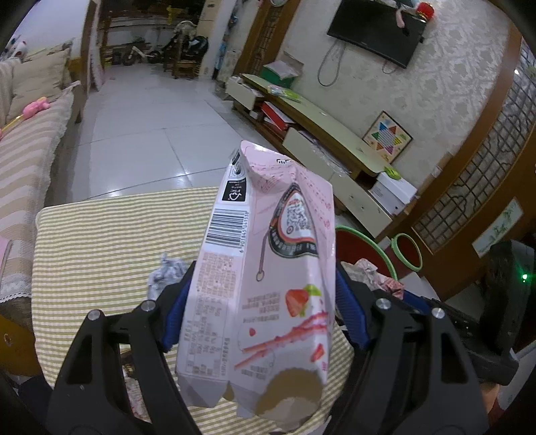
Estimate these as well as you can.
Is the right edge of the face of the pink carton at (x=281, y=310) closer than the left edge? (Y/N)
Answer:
Y
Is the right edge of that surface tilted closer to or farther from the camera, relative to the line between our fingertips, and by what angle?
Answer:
Closer by 27°
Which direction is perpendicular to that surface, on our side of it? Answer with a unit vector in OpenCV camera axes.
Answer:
[-0.44, -0.49, -0.75]
